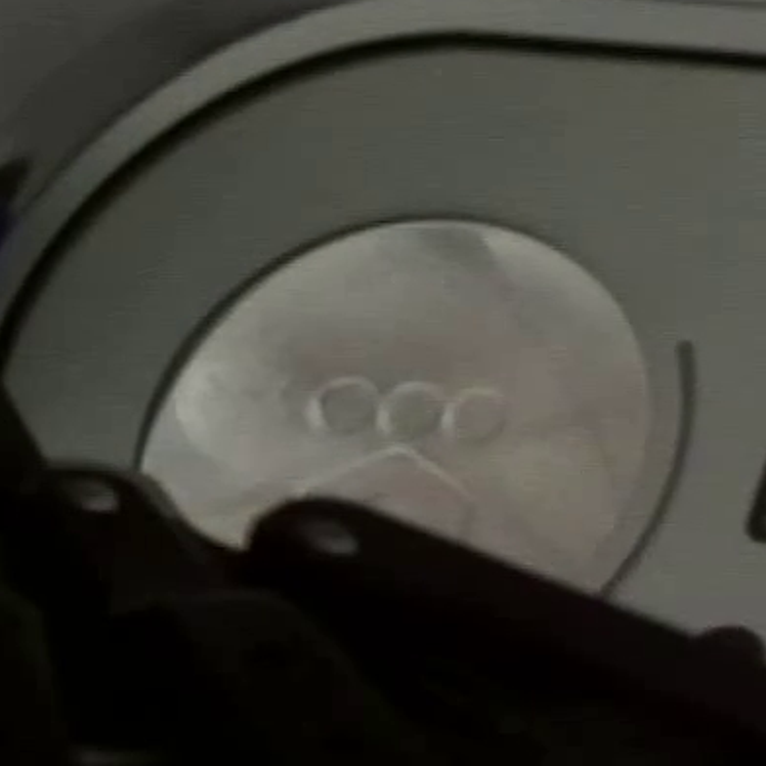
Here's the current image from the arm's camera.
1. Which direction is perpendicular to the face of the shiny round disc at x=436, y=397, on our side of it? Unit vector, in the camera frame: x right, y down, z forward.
(0.38, 0.33, -0.87)
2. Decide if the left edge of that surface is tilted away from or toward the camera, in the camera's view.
Toward.
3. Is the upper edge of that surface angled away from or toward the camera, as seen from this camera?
Toward.
